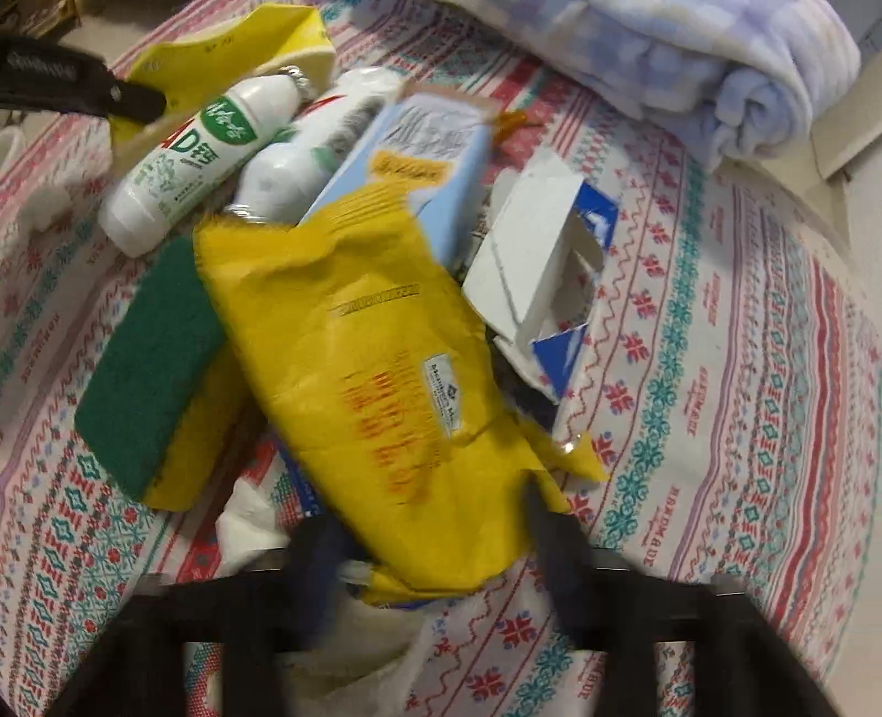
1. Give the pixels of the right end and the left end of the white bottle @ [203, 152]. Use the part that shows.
[306, 77] and [114, 242]
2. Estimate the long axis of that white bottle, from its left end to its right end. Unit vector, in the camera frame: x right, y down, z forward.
[0.58, -0.76, 0.30]
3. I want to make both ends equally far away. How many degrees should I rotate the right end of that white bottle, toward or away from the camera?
Turn it 17° toward the camera
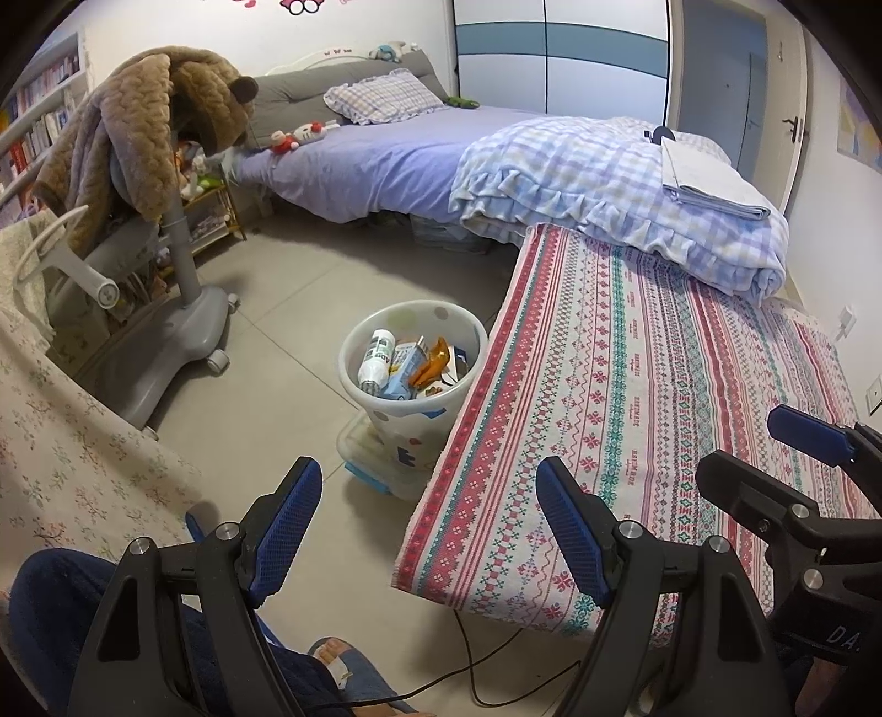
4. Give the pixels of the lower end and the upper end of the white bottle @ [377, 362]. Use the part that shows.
[367, 394] and [387, 330]
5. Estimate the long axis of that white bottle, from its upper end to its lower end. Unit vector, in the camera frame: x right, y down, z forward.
[-0.06, 0.62, -0.79]
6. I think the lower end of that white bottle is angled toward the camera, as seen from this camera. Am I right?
Yes
